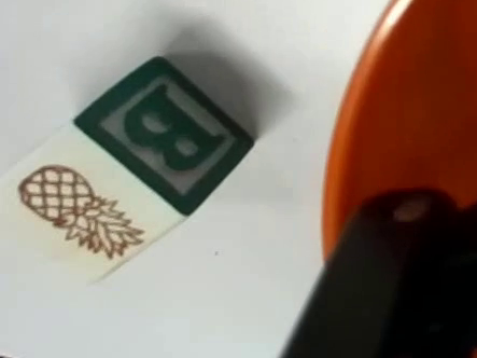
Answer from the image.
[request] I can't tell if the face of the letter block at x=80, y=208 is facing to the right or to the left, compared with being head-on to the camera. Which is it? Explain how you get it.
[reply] Normal (right, down, forward): (-0.39, 0.55, -0.74)
Result: left
